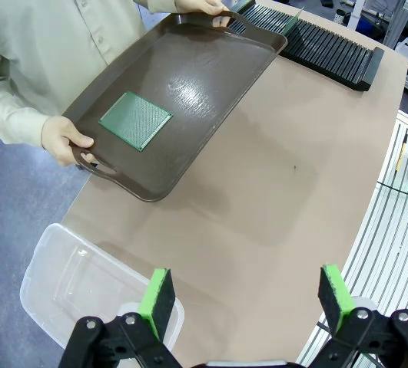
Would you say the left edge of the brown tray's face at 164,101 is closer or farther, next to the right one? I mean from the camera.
Farther.
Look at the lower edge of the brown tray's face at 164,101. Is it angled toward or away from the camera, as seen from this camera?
Toward the camera.
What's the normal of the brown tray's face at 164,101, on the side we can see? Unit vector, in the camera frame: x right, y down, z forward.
(-0.19, -0.39, -0.90)
